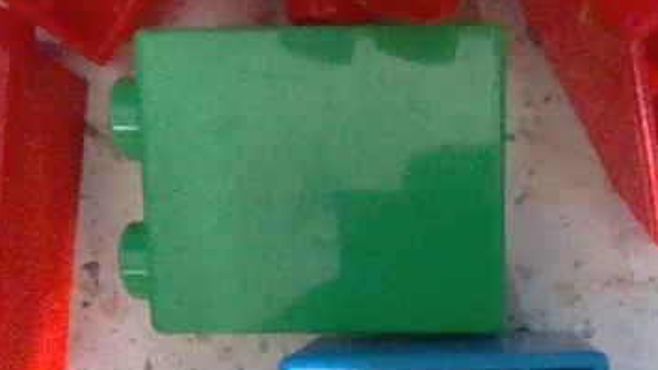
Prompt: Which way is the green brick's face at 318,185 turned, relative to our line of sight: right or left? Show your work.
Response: Normal (right, down, forward): x=-0.20, y=-0.07, z=-0.98
Result: left

